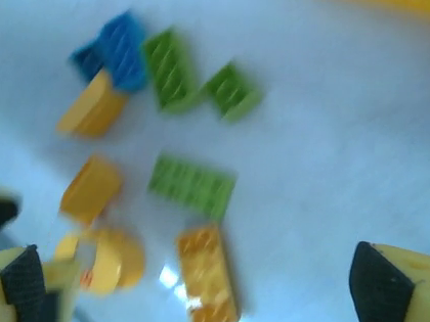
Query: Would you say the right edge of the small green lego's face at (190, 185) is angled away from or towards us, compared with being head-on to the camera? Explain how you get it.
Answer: Normal (right, down, forward): [-0.35, -0.15, -0.92]
Result: Towards
